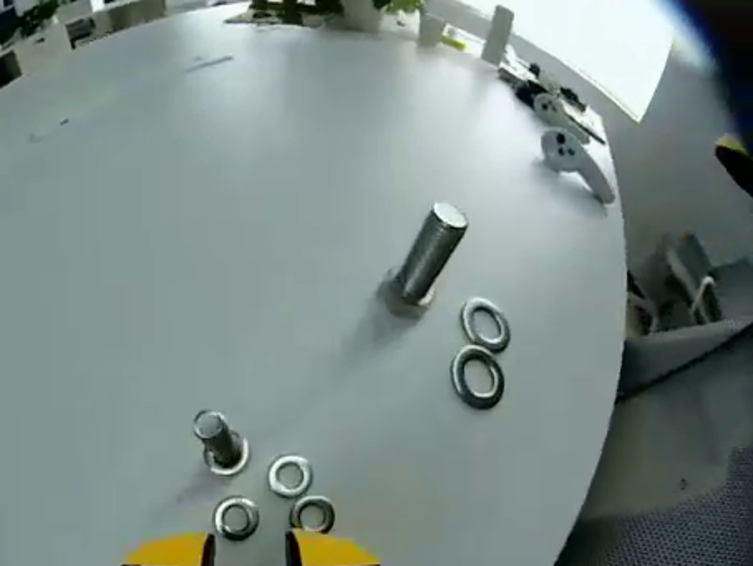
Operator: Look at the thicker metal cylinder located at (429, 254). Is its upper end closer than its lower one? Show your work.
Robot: Ends: upper (455, 207); lower (401, 301)
Axis, lower to upper (right, down, forward): x=0.30, y=-0.60, z=-0.74
Result: yes
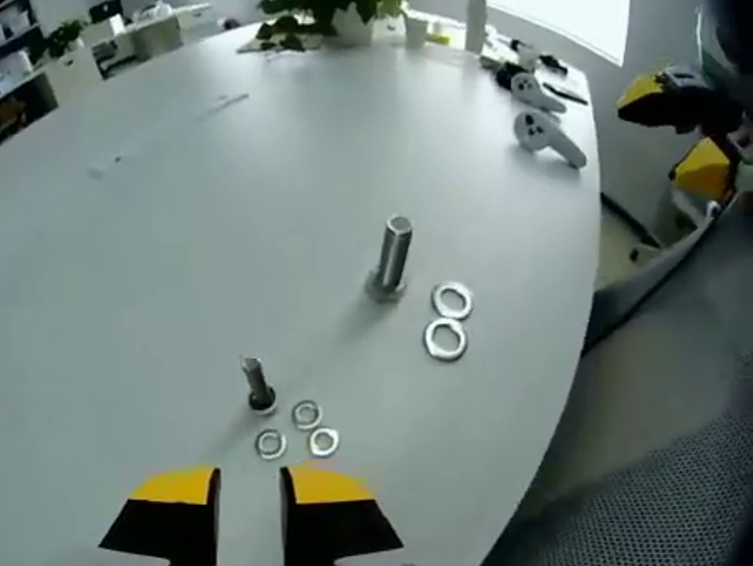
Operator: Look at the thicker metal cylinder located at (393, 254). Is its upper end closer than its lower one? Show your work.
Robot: Ends: upper (402, 217); lower (384, 291)
Axis, lower to upper (right, down, forward): x=0.16, y=-0.66, z=-0.73
Result: yes
